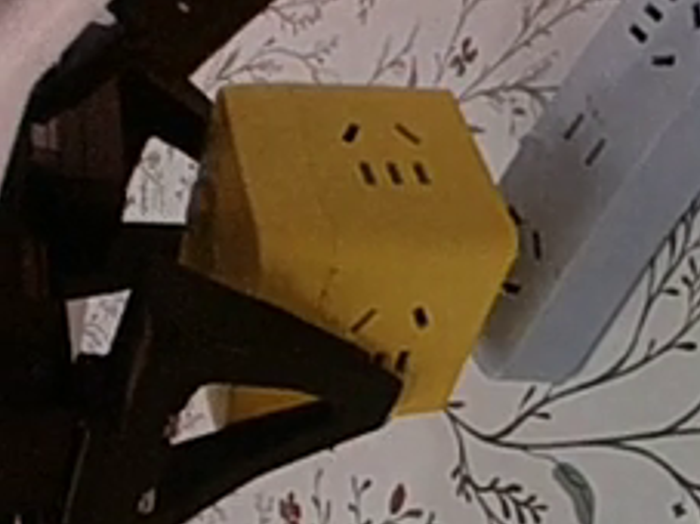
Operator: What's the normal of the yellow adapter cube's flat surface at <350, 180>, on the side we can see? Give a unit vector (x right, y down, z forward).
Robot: [0.21, -0.72, -0.66]
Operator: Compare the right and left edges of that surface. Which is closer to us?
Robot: left
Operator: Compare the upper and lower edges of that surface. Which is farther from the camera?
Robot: upper
